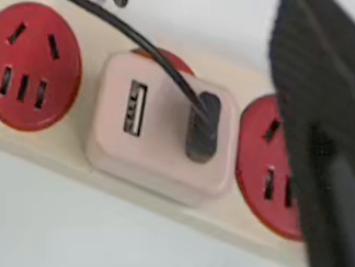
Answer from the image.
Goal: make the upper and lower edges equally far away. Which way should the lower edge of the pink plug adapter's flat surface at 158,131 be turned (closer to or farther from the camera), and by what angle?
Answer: Turn it farther from the camera by 4 deg.
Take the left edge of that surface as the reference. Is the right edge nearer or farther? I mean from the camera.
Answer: Farther.
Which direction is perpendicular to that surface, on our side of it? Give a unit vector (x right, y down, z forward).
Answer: [0.18, -0.06, -0.98]
